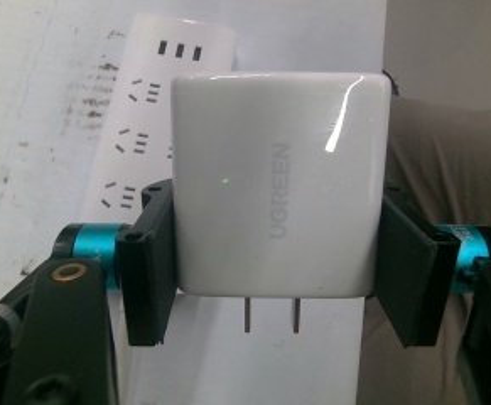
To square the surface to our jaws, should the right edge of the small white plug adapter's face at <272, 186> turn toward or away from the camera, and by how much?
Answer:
turn it 2° away from the camera
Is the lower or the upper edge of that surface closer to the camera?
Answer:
upper
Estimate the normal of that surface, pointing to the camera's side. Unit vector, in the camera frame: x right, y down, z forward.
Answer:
[-0.02, 0.21, -0.98]
